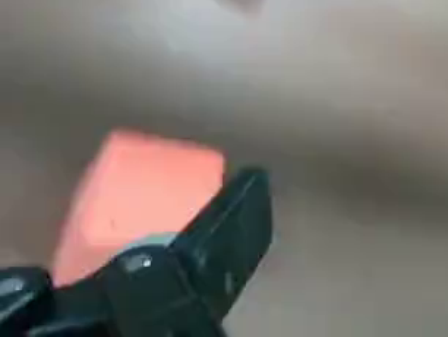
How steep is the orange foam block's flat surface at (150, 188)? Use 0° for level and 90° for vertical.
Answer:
1 degree
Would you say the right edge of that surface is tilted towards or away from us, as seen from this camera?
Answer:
away from us
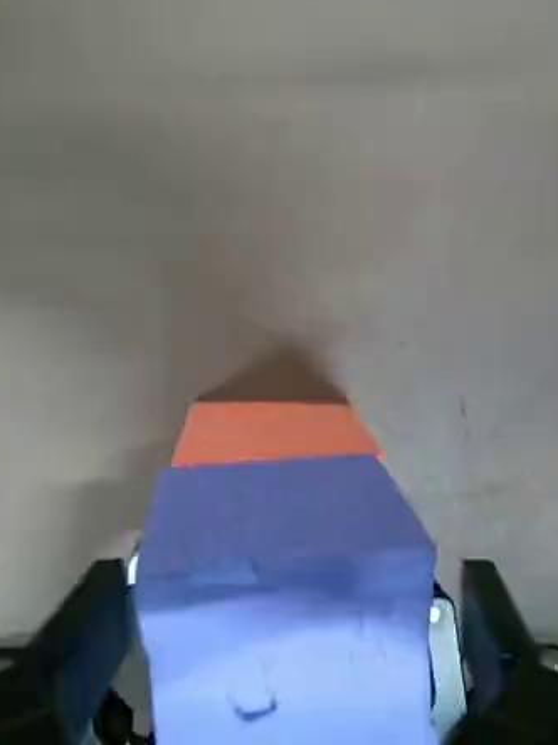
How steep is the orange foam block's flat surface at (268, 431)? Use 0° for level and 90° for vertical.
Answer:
88 degrees
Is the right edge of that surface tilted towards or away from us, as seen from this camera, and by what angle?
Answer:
0 degrees
